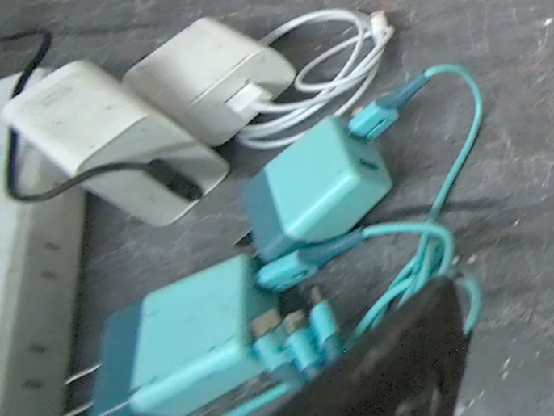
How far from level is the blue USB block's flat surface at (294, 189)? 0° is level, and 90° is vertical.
17 degrees
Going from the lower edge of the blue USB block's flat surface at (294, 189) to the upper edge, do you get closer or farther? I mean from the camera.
farther
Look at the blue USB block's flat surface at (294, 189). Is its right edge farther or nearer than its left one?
nearer
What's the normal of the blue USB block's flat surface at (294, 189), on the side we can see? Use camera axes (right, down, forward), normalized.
[-0.71, -0.26, -0.65]
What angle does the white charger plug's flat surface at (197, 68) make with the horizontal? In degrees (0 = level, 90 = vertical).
8 degrees
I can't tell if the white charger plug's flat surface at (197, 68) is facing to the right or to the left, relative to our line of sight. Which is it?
to the left
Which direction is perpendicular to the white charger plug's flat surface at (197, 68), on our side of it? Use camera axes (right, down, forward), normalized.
[-0.61, -0.46, -0.65]
